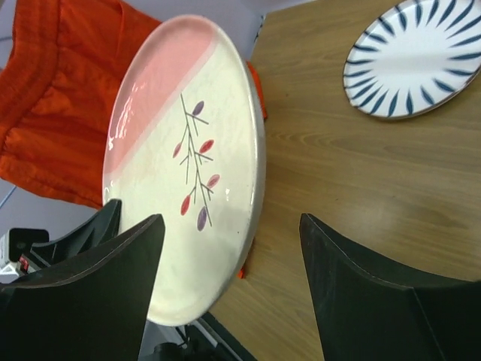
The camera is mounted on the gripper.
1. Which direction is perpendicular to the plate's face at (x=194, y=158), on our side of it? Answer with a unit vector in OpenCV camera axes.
[-0.75, -0.06, -0.66]
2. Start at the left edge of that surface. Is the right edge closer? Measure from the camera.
Yes.
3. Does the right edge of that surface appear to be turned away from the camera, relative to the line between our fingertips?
No.
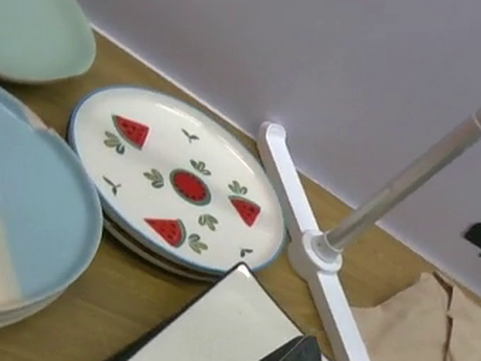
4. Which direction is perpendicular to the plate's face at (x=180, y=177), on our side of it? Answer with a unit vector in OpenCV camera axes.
[0.58, -0.59, -0.56]
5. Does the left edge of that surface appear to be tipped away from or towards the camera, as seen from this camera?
Towards.
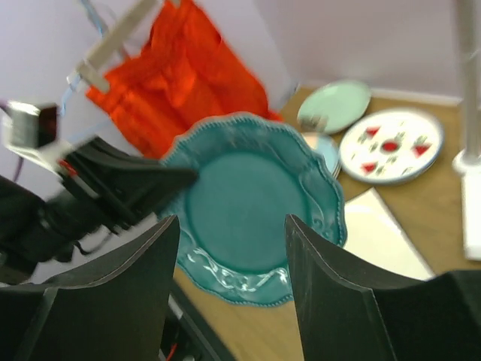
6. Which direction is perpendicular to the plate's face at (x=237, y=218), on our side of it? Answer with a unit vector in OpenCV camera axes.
[-0.30, 0.18, -0.94]
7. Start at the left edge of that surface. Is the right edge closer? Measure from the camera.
Yes.
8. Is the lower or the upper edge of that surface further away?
Lower.
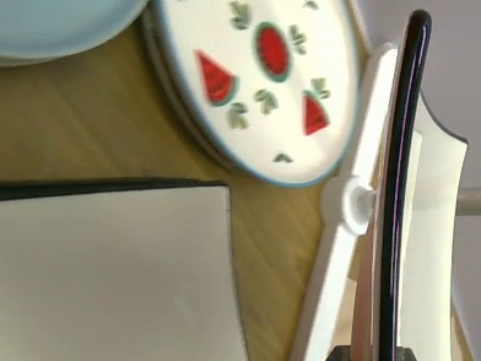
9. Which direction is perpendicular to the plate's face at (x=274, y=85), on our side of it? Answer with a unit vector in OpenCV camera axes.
[0.69, -0.11, -0.71]
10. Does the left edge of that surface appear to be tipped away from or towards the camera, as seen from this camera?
Towards.
